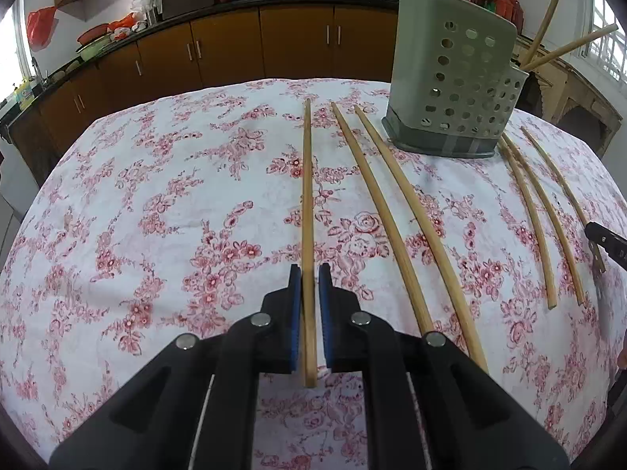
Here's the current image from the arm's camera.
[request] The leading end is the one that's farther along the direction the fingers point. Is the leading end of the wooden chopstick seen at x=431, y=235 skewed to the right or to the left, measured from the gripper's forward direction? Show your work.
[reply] Ends: upper x=354, y=105; lower x=481, y=374
Axis, lower to upper (right, down, forward): x=-0.18, y=-0.83, z=0.53
Fingers: x=-0.03, y=-0.35, z=0.94
Result: left
